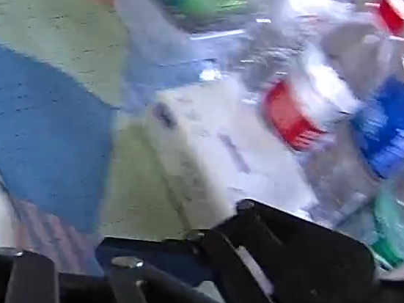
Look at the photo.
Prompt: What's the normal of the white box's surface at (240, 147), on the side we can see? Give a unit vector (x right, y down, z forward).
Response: (0.51, -0.50, -0.70)

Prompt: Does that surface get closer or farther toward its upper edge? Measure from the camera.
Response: farther

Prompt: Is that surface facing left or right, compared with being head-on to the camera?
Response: right

